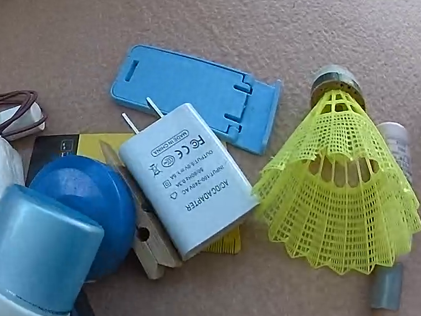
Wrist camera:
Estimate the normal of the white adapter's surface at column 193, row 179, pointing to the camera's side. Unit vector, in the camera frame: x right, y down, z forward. [0.06, -0.39, -0.92]
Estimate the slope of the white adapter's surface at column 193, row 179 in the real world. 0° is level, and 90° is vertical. 2°
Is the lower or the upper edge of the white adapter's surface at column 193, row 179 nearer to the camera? the lower edge
